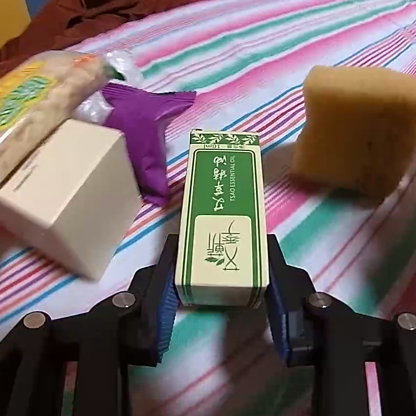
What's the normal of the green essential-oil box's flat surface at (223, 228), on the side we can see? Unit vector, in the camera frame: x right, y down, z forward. x=-0.06, y=-0.52, z=-0.85
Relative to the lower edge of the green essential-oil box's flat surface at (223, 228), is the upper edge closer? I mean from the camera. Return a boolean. false
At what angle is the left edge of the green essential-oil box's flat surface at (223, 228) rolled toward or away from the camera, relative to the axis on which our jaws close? 2° away
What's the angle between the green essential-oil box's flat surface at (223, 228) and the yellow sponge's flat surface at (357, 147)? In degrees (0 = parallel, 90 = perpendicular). 89°
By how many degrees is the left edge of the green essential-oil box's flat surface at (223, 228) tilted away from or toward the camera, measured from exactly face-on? 1° away
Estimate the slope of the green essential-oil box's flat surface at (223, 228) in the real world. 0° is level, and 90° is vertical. 2°
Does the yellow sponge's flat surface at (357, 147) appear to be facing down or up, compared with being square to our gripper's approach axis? down
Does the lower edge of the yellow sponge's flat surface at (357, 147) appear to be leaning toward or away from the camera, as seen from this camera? away
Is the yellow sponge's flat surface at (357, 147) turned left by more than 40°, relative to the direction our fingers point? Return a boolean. false
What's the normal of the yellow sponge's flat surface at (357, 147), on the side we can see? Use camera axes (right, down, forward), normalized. x=-0.34, y=0.80, z=-0.49
